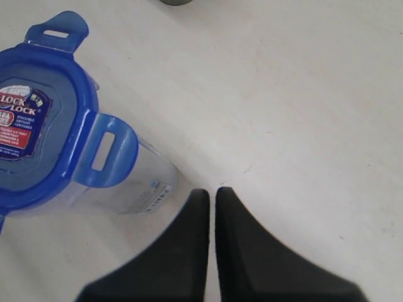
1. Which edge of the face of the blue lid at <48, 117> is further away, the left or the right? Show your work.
Normal (right, down, forward): x=-0.14, y=-0.16, z=-0.98
Result: Left.
